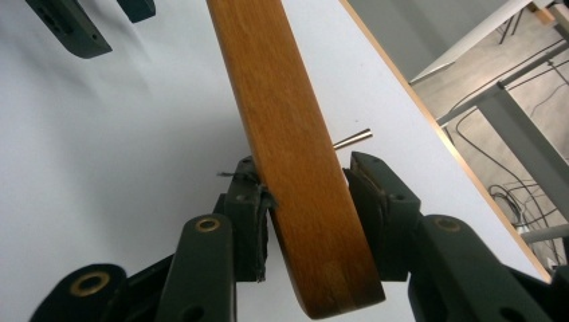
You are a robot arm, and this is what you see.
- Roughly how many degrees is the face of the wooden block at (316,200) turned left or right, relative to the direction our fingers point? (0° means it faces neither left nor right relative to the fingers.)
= 3 degrees right.
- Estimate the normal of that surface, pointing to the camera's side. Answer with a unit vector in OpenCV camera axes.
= (0.06, -0.20, -0.98)
